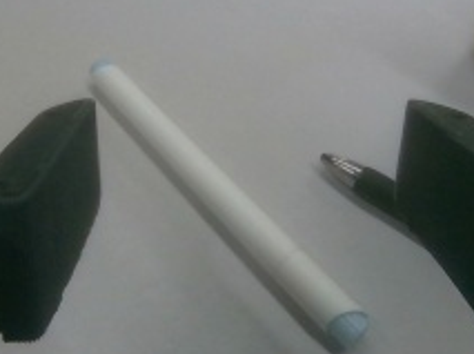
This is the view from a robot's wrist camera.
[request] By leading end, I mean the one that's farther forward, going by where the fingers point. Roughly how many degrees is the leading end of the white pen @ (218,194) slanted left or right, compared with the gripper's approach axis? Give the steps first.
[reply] Ends: upper (95,64); lower (357,338)
Axis, lower to upper (right, down, forward): (-0.64, -0.63, 0.44)
Fingers: (-0.06, -0.46, 0.89)
Result: 41° left
